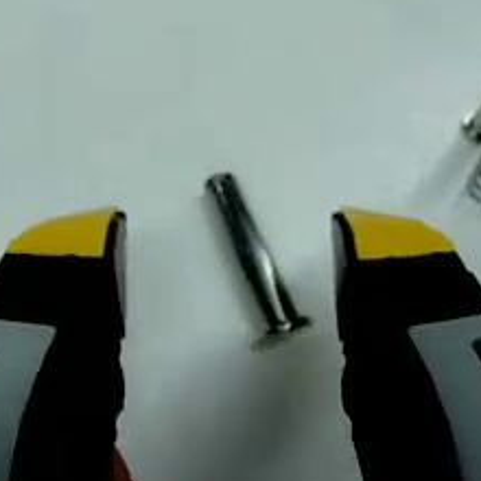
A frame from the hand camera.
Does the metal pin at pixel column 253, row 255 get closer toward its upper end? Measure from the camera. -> No
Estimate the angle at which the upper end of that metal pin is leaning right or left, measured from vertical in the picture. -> 24° left
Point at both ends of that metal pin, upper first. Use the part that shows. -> column 217, row 175 and column 289, row 334
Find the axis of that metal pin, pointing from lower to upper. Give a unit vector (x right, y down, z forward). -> (-0.36, -0.87, 0.33)
